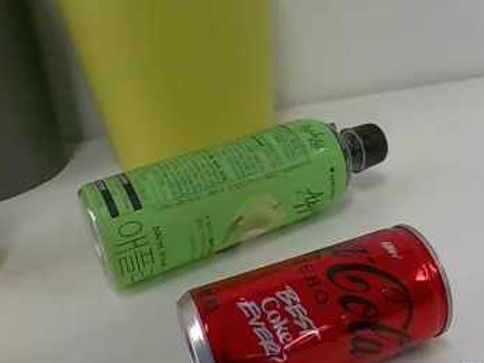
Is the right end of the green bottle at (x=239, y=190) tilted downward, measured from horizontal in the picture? no
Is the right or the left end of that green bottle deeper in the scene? the right end
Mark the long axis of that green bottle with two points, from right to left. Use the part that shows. (x=384, y=134) and (x=95, y=245)
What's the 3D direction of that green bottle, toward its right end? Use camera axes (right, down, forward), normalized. [0.88, -0.33, 0.36]
